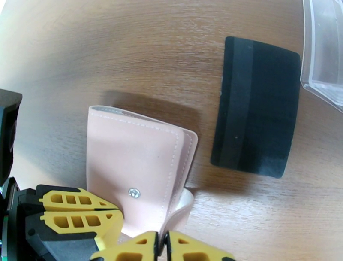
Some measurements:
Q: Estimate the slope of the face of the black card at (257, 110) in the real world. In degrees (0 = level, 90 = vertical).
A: 0 degrees.
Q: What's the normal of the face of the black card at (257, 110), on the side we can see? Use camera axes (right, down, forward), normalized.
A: x=-0.30, y=0.15, z=-0.94
